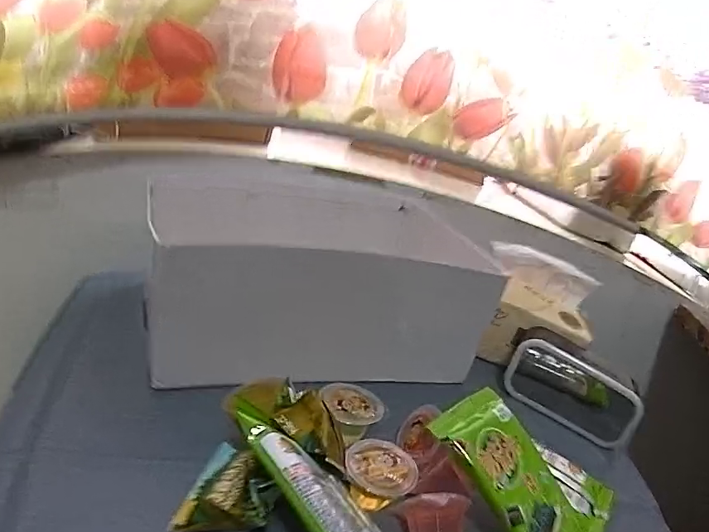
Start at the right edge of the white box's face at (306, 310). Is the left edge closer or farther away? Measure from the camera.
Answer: closer
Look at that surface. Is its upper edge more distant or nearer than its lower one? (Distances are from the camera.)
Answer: nearer
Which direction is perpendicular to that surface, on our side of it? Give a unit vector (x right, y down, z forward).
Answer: [0.34, 0.42, -0.84]
